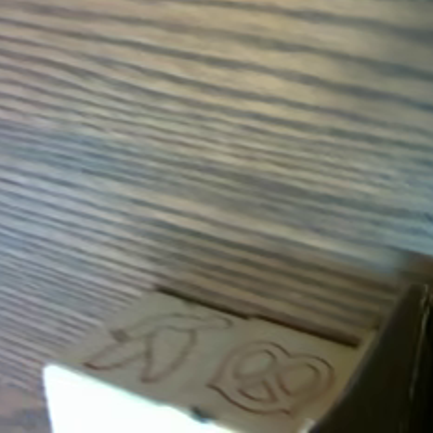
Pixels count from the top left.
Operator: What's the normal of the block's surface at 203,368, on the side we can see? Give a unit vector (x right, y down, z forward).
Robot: x=-0.12, y=-0.88, z=-0.45
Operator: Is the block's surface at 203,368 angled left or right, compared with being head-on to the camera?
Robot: left
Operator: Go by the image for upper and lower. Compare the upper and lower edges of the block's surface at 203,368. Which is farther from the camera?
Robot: the upper edge
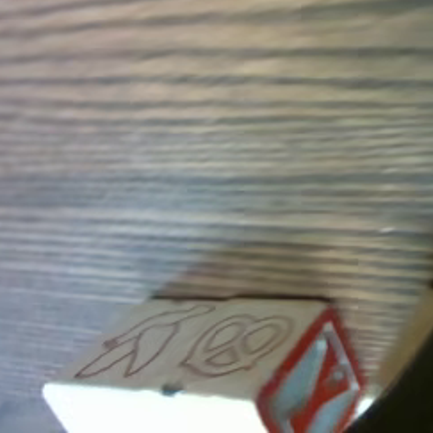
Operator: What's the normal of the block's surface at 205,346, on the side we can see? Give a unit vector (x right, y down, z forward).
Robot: x=-0.39, y=-0.84, z=-0.39
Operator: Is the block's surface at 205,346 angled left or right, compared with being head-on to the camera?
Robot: left
